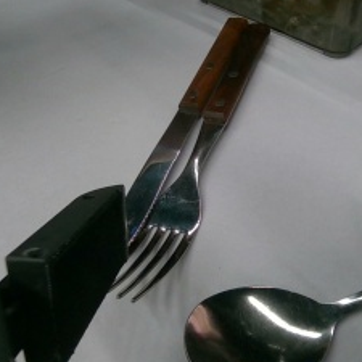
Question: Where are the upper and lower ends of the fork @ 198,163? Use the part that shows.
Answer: 258,22 and 137,304

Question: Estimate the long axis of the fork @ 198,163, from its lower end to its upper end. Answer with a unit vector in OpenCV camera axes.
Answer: (0.35, -0.80, 0.48)

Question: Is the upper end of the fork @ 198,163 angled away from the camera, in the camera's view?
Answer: yes

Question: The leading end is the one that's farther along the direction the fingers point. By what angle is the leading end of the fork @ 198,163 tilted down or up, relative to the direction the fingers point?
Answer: up by 38°

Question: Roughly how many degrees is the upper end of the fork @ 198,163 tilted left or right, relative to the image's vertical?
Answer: right by 23°

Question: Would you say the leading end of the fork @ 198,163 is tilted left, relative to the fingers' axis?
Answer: no

